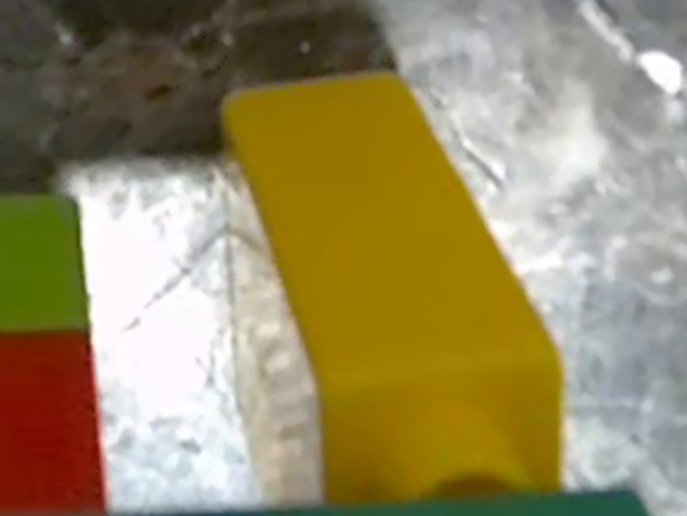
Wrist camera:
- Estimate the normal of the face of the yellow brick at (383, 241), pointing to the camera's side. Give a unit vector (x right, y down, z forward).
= (-0.02, -0.84, -0.54)
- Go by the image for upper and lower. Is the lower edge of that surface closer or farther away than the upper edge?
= Closer.
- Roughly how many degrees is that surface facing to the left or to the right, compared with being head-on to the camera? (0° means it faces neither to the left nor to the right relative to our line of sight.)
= To the left by 1 deg.
